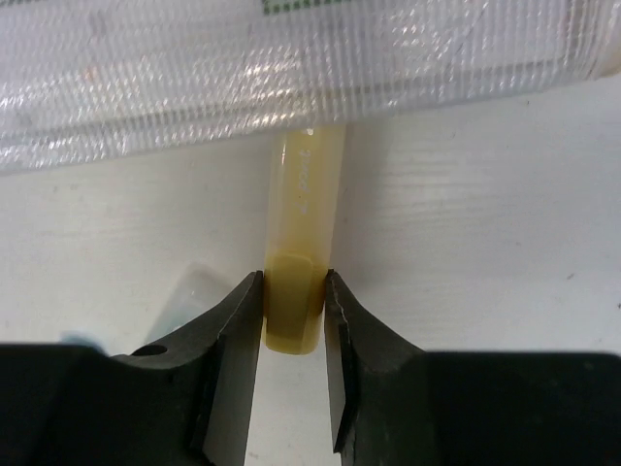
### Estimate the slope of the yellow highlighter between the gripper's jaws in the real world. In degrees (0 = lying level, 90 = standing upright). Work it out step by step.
Ends: upper (308, 122); lower (290, 353)
Axis, lower to upper (right, down, forward): x=0.08, y=-0.97, z=-0.22
Up: x=-0.11, y=0.42, z=-0.90
Result: 13 deg.

